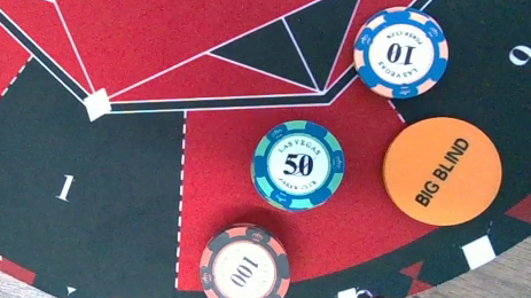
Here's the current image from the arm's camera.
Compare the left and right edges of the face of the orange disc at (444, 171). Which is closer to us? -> left
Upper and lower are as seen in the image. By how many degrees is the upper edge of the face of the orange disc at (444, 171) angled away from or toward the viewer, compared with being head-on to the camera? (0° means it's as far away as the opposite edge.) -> 2 deg away
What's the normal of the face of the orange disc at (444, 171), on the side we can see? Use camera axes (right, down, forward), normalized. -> [0.07, -0.08, -0.99]
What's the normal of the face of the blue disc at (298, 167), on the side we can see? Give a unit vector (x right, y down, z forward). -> [0.05, -0.07, -1.00]
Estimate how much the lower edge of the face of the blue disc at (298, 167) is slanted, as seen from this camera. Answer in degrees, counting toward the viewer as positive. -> 2
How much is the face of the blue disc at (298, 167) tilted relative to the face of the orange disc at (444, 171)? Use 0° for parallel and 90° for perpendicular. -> 1 deg
